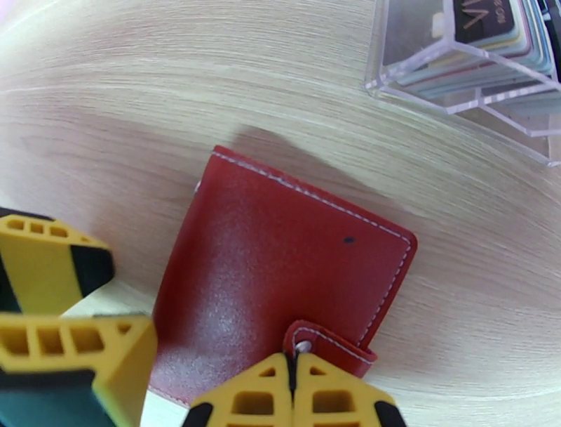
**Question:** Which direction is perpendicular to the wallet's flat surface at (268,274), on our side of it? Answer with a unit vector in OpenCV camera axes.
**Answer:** [-0.10, 0.02, -0.99]

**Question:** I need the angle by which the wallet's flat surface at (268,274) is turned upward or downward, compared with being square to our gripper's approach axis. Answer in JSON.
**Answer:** {"direction": "up", "degrees": 24}

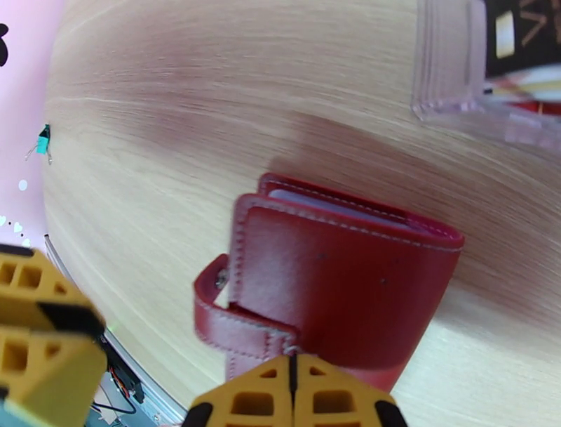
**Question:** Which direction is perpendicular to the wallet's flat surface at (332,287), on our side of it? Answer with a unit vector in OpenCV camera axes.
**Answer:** [-0.29, 0.25, -0.92]

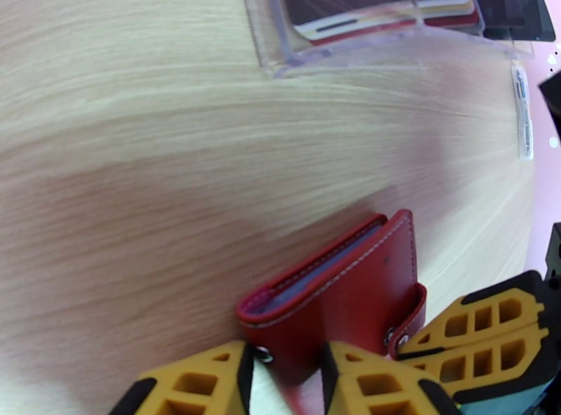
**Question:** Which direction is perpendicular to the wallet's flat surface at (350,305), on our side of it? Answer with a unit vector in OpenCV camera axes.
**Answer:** [0.54, 0.11, -0.83]

